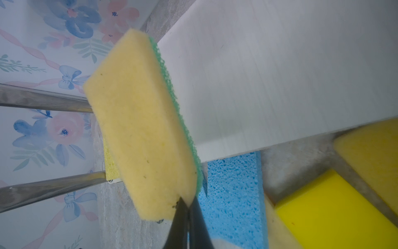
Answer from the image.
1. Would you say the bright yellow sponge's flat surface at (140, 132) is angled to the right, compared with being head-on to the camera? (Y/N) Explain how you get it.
Normal (right, down, forward): [-0.41, 0.19, -0.89]
Result: N
